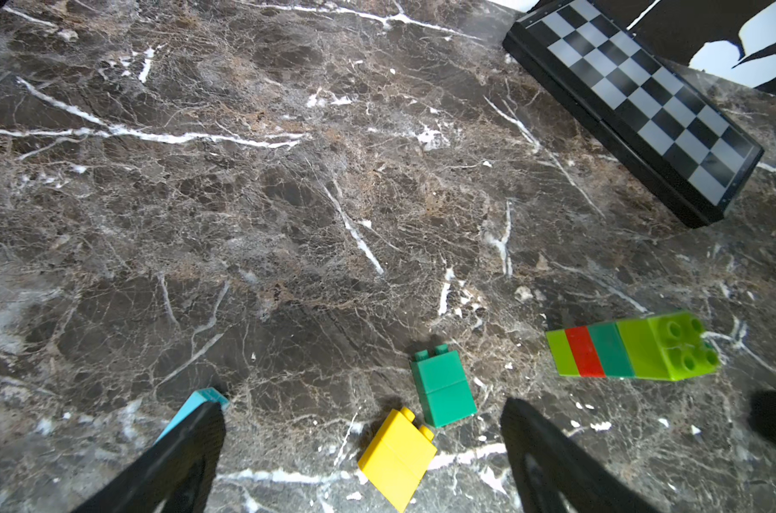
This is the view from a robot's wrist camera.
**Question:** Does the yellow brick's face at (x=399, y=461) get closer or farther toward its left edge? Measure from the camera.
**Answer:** Closer

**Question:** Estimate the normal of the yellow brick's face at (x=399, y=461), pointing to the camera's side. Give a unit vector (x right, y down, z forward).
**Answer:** [0.26, -0.33, -0.91]

